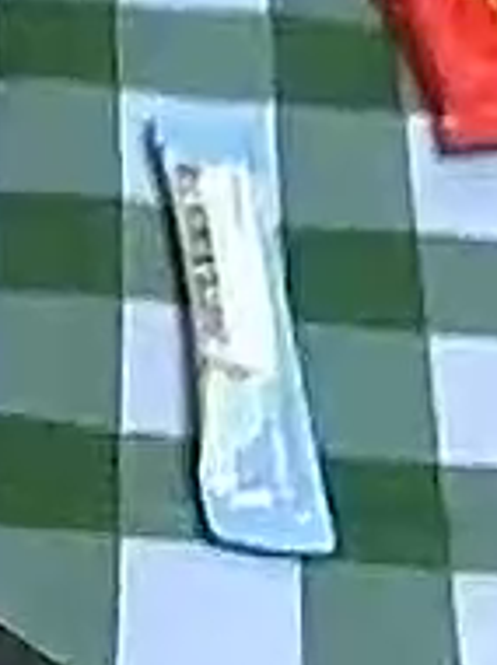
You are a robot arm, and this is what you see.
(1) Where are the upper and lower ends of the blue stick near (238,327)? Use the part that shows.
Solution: (204,89) and (266,565)
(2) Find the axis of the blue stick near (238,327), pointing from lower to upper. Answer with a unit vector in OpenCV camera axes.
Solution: (-0.11, -0.73, 0.68)
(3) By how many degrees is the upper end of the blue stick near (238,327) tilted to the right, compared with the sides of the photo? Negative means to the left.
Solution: -7
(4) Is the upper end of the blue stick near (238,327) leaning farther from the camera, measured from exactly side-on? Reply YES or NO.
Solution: YES
